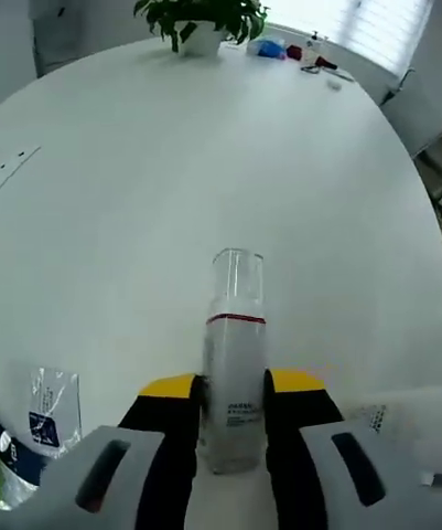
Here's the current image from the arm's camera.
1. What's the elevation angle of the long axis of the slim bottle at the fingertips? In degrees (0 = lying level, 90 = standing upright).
2°
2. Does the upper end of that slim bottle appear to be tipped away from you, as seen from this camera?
yep
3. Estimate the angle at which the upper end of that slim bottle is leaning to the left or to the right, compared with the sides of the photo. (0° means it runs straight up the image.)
3° to the right
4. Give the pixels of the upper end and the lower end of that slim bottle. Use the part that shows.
(238, 248) and (228, 474)
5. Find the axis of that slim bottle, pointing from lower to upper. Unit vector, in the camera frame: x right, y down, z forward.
[0.06, -0.85, 0.52]
